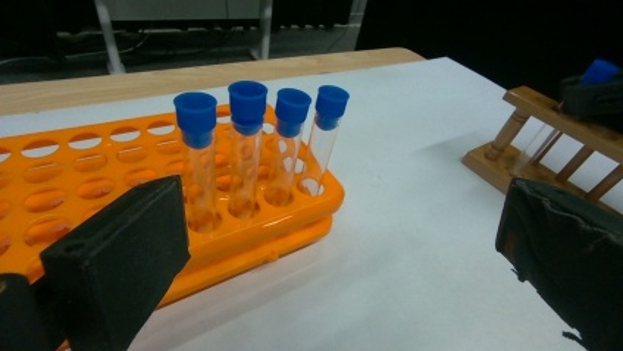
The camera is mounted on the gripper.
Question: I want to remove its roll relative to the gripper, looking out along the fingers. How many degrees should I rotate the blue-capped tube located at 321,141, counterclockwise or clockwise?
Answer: Turn it 11 degrees counterclockwise

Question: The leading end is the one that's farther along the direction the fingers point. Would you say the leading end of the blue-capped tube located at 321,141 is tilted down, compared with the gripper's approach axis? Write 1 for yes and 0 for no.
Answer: 1

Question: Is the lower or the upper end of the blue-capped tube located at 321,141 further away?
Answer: The lower end

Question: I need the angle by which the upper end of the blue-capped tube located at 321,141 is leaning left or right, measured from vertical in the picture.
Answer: 14 degrees right

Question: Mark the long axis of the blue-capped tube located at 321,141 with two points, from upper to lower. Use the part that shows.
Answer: 335,86 and 308,194

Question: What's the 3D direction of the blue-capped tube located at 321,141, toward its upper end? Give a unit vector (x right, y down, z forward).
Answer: [0.18, -0.73, -0.66]

